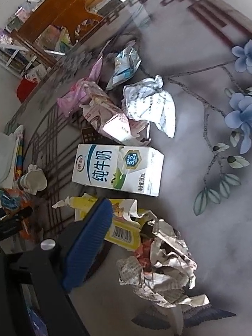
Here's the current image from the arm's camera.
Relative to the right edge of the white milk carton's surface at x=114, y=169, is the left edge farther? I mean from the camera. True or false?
True.
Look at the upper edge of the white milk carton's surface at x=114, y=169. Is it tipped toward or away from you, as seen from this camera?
Away.
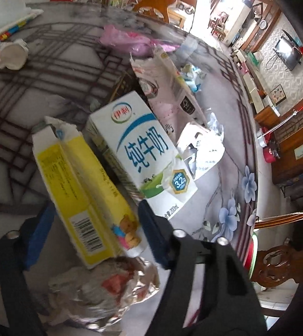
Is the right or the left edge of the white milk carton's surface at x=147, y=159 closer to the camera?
Left.
